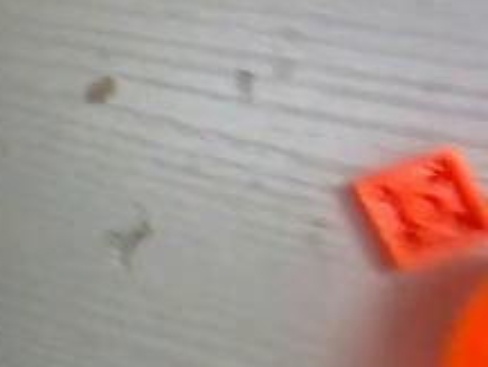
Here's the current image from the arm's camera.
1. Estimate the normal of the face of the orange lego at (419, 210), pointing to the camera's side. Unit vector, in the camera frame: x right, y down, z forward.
[0.21, -0.12, -0.97]
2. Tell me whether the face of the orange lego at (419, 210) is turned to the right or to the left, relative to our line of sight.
Right
